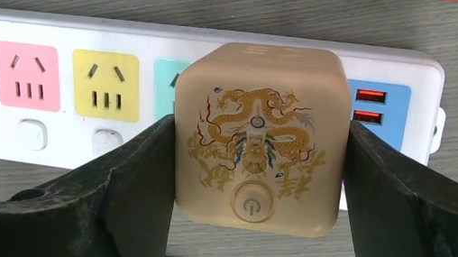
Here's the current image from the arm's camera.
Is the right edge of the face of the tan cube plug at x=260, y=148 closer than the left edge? yep
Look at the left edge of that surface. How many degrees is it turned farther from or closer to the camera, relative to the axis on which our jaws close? farther by 6°
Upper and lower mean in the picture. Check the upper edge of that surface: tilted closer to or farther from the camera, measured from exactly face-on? closer
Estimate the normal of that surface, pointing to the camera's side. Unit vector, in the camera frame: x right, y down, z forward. [-0.21, 0.29, -0.93]
